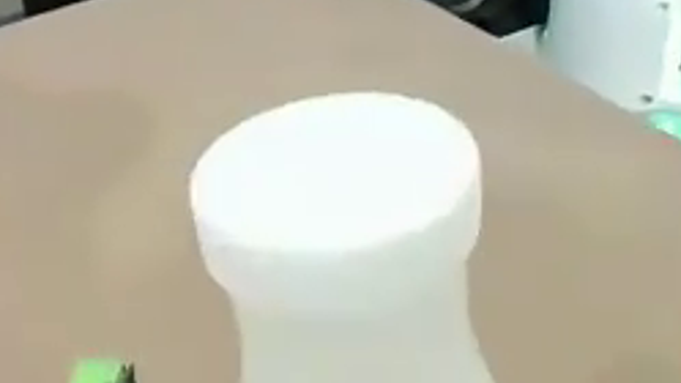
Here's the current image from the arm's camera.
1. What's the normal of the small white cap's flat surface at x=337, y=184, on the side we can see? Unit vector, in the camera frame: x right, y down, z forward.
(-0.10, -0.84, -0.54)
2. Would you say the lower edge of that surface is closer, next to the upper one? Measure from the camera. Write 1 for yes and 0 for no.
1
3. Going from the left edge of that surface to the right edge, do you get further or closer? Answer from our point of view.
closer
